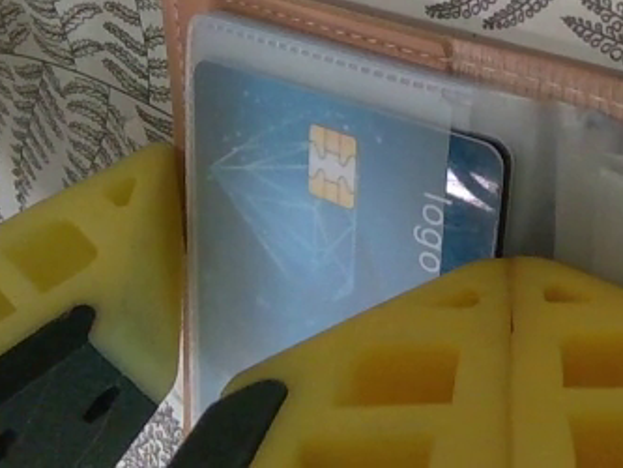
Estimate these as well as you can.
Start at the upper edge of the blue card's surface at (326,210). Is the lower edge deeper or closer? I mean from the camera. deeper
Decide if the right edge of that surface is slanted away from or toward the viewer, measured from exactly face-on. toward the viewer
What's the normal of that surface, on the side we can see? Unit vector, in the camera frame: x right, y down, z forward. (-0.66, 0.41, -0.63)
